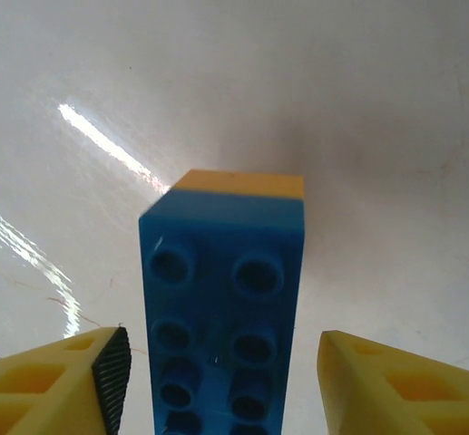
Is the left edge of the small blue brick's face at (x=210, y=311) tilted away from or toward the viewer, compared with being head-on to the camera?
Away.
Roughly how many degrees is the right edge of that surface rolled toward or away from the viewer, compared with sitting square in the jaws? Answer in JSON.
{"direction": "toward", "degrees": 10}
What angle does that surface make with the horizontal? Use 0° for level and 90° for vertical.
1 deg.
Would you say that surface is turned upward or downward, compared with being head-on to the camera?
Down.
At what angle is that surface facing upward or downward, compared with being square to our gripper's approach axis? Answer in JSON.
{"direction": "up", "degrees": 6}
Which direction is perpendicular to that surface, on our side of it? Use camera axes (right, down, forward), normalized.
(-0.14, 0.34, -0.93)
